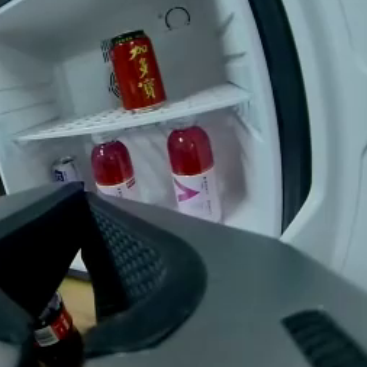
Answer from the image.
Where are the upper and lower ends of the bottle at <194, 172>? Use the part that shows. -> <183, 124> and <203, 224>
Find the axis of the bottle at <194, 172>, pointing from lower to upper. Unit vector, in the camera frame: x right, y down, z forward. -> x=-0.18, y=-0.93, z=-0.32
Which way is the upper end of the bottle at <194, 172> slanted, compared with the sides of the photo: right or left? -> Left.
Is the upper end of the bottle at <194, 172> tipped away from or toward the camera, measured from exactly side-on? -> Toward.
